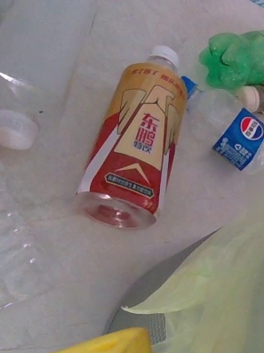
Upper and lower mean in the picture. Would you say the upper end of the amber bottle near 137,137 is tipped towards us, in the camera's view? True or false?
false
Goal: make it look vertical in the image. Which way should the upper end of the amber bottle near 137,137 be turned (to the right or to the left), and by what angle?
turn it 17° to the left
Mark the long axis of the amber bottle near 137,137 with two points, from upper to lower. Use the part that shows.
165,45 and 111,225
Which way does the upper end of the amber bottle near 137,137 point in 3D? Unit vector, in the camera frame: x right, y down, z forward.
x=0.25, y=-0.86, z=0.45
